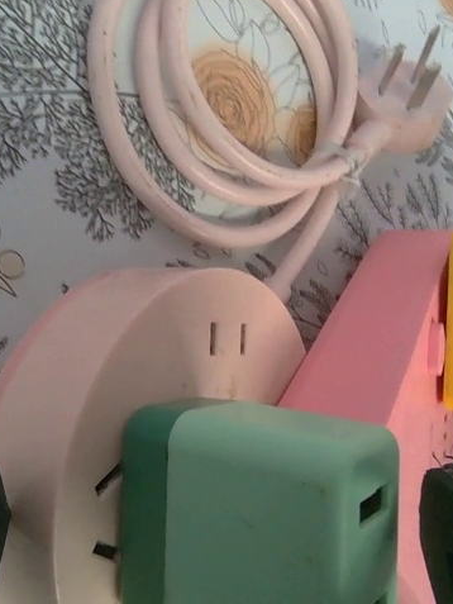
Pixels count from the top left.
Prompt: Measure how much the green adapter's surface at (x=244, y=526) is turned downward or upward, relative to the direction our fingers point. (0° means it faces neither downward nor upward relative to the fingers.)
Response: 28 degrees up

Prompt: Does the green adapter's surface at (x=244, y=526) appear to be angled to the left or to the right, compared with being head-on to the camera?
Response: left

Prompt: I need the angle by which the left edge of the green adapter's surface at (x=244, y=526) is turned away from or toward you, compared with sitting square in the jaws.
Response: 29 degrees away

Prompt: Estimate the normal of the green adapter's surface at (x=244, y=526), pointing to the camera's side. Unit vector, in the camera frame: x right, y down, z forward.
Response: x=-0.47, y=-0.03, z=-0.88

